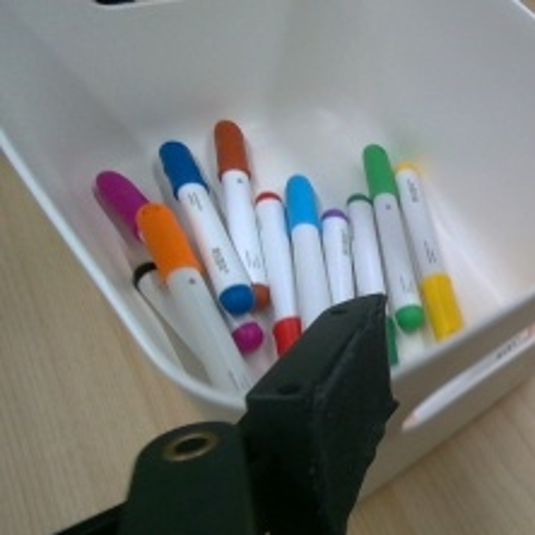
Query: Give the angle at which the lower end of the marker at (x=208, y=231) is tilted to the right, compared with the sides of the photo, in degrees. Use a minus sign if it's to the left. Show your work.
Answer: Ends: lower (x=243, y=313); upper (x=169, y=142)
Result: 23
